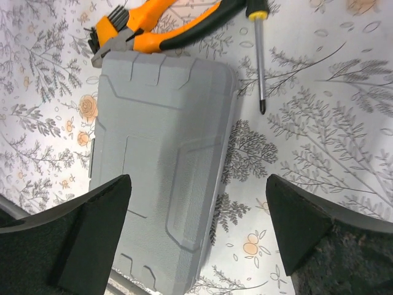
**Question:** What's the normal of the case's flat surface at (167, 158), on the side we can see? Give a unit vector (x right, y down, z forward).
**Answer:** (-0.37, 0.09, -0.92)

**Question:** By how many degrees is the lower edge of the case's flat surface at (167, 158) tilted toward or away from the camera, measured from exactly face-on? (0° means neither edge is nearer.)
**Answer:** Away from the camera by 9 deg

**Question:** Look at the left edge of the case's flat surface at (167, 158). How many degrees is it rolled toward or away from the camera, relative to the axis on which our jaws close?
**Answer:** Away from the camera by 21 deg

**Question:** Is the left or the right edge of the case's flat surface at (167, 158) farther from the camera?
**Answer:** The left edge

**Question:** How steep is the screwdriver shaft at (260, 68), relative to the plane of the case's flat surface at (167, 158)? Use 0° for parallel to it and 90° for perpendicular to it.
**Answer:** 1 deg

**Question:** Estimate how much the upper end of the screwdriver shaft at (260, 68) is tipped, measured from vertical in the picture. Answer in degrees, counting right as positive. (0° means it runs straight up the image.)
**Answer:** -3

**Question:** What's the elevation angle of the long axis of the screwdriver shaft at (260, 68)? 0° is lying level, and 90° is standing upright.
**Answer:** 1 deg

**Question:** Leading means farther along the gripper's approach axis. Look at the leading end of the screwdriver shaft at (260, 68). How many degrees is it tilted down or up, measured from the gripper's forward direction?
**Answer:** Up by 43 deg

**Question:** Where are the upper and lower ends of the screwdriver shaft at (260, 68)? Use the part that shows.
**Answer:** (258, 17) and (263, 114)

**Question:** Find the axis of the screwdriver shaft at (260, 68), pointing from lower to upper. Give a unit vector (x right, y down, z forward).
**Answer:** (-0.06, -1.00, -0.04)

